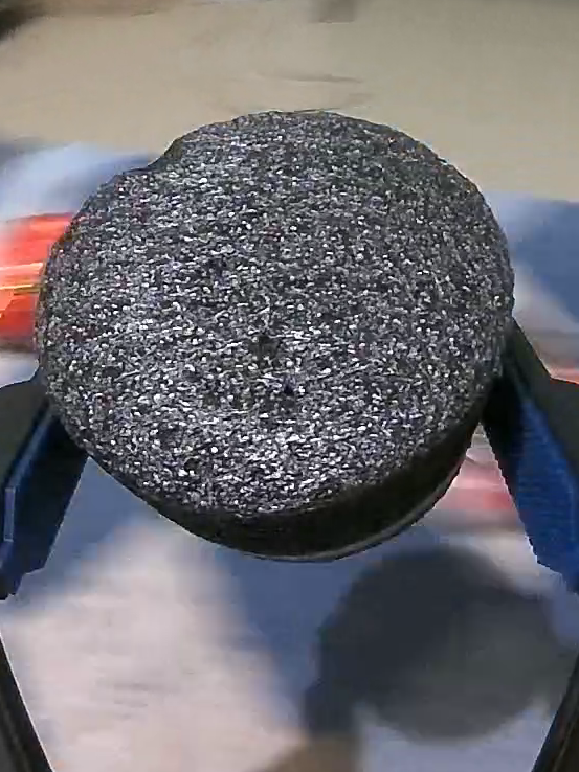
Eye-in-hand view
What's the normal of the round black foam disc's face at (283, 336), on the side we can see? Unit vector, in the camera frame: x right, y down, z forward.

[-0.09, -0.37, -0.93]

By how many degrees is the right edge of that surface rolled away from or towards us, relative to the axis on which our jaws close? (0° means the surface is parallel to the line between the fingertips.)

6 degrees towards

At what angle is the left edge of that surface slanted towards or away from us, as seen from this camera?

6 degrees away

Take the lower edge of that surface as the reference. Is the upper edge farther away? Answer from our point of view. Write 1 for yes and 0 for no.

1

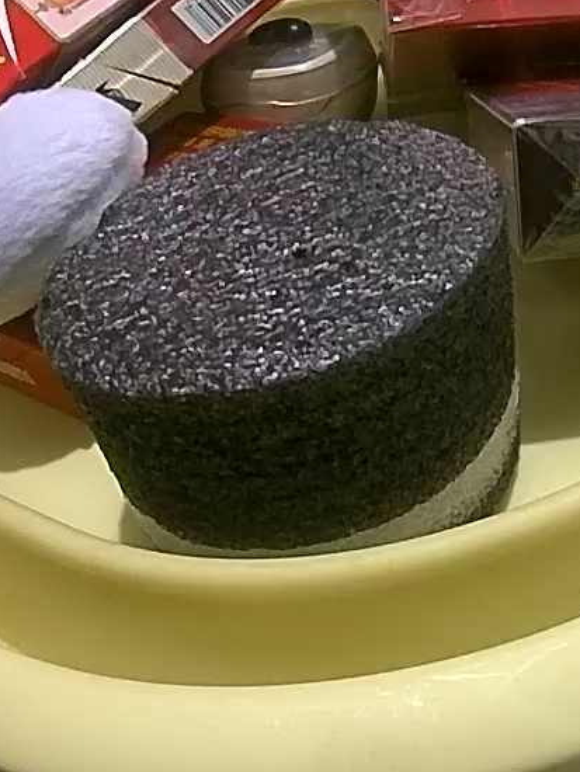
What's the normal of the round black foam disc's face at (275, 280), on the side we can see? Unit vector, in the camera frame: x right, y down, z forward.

[-0.22, -0.70, -0.68]

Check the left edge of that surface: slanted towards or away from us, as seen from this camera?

away

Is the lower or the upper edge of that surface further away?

upper

